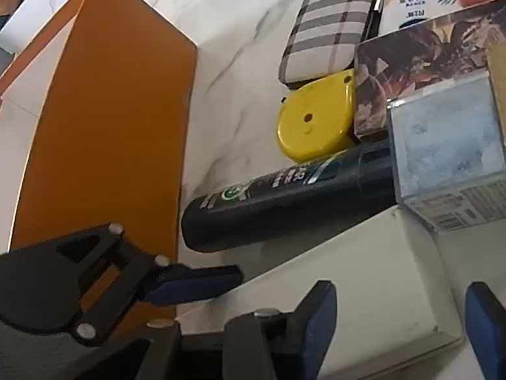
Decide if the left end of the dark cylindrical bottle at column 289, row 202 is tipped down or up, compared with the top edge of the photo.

Down.

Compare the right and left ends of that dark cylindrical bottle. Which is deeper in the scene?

Left.

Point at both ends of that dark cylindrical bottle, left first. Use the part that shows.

column 182, row 234 and column 396, row 169

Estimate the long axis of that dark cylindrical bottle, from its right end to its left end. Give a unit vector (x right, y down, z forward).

(-0.75, 0.25, 0.62)

